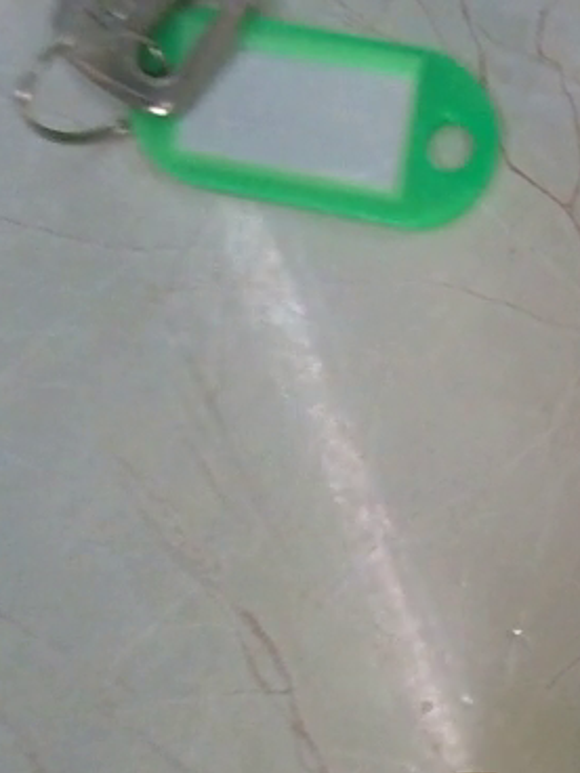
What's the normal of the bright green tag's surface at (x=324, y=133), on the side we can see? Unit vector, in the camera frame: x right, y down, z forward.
x=-0.45, y=-0.01, z=-0.89
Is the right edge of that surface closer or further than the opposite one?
Closer.
